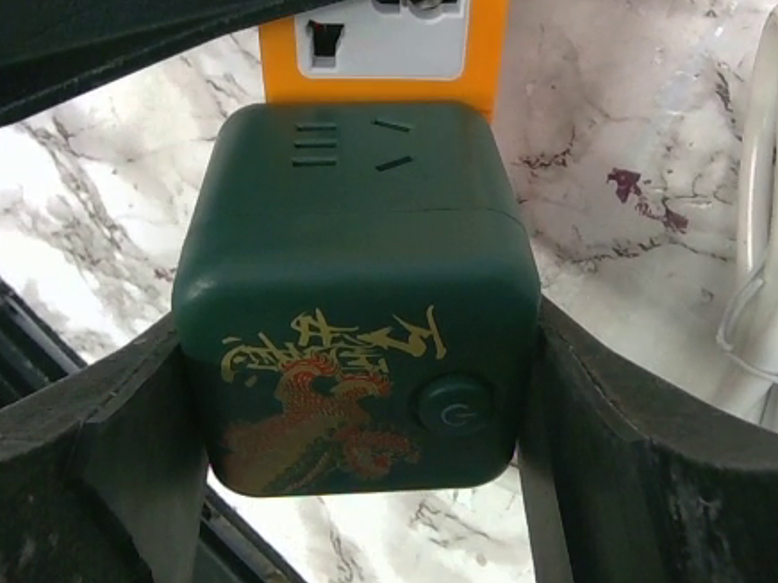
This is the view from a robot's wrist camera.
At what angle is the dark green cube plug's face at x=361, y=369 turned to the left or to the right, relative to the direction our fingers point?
3° right
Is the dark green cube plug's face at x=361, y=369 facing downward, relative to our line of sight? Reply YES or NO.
YES
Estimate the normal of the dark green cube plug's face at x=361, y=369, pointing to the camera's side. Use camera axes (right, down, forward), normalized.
[0.03, 0.61, -0.79]
